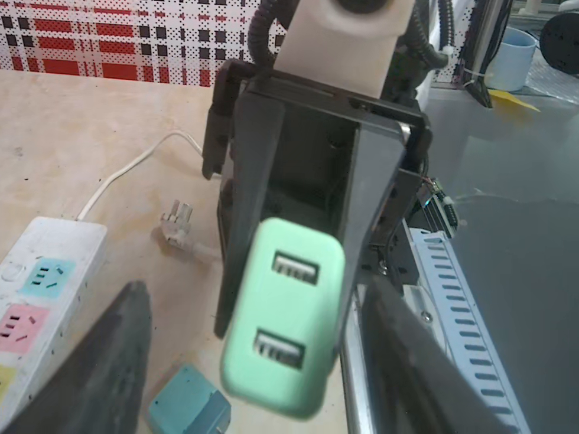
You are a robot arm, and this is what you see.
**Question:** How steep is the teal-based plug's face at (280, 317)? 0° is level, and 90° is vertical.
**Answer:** 33°

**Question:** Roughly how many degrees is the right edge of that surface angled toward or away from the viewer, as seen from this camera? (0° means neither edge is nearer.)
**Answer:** away by 3°

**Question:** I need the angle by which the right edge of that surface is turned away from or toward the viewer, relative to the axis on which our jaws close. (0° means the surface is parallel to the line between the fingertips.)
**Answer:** toward by 1°

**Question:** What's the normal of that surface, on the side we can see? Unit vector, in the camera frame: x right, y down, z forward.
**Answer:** (0.07, -0.18, -0.98)

